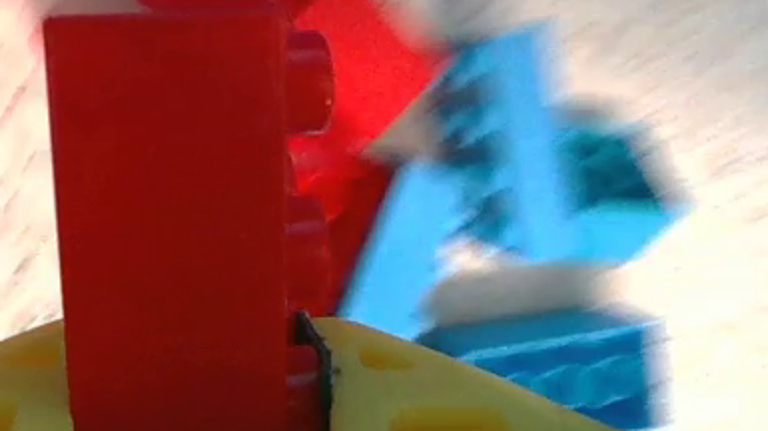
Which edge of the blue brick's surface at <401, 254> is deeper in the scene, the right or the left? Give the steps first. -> Normal (right, down, forward): (0.41, 0.14, -0.90)
Result: Right.
